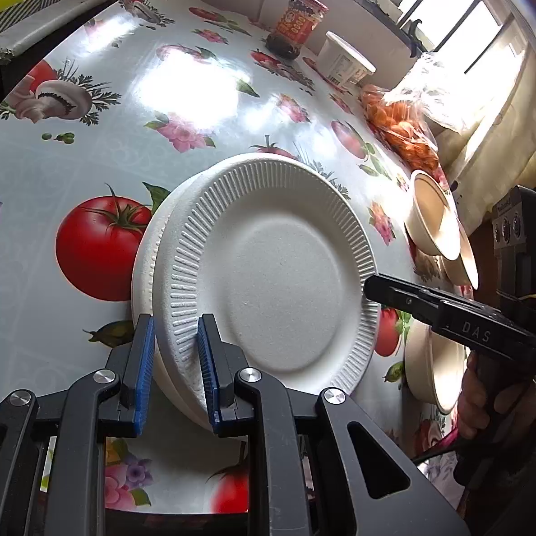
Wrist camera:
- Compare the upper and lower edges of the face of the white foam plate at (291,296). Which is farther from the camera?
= the upper edge
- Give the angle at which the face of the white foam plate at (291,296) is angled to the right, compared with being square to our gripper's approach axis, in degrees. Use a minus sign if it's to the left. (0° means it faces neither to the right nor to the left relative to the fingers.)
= 18
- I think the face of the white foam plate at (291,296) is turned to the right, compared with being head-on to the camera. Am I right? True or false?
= true
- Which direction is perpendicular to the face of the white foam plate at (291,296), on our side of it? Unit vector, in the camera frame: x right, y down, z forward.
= (0.58, -0.21, -0.79)
